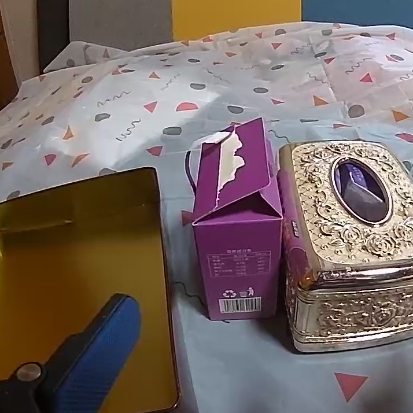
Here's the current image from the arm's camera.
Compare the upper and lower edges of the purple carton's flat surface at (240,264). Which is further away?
lower
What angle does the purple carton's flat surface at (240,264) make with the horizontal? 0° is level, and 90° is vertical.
89°
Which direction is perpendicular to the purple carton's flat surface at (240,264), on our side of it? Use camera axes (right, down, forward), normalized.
(-0.02, 0.63, -0.77)
